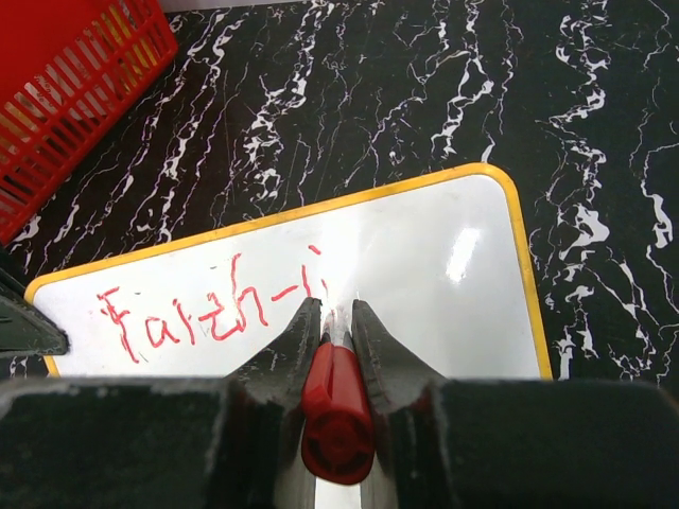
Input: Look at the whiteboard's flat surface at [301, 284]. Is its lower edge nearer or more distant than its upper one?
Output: More distant.
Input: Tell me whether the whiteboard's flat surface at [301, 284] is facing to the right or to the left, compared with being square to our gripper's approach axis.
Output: To the left.
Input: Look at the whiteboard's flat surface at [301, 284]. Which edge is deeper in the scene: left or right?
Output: The left edge.
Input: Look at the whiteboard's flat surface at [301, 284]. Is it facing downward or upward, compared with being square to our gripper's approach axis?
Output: Upward.
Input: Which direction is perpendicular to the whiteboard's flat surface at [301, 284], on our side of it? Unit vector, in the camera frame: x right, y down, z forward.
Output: x=-0.14, y=0.14, z=-0.98
